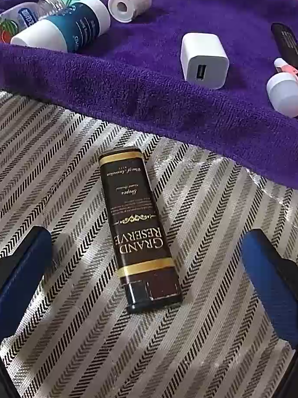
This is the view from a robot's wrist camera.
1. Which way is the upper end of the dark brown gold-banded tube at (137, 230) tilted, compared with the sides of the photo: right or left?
left
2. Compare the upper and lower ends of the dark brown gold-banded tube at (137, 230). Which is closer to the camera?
lower
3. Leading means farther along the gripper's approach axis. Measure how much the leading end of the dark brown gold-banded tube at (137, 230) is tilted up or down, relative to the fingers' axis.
40 degrees up
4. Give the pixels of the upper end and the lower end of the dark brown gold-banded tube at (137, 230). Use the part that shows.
(119, 148) and (156, 310)
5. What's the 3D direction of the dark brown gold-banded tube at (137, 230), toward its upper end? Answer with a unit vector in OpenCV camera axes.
(-0.22, -0.87, 0.44)
